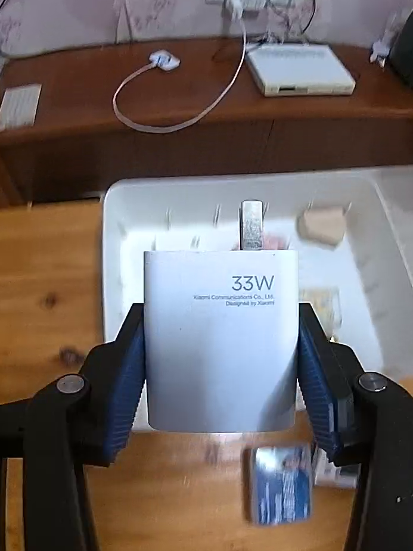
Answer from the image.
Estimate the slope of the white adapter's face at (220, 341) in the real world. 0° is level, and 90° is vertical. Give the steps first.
Normal (right, down, forward): [-0.04, 0.06, -1.00]
Up: [0.08, -0.38, -0.92]
Result: 27 degrees

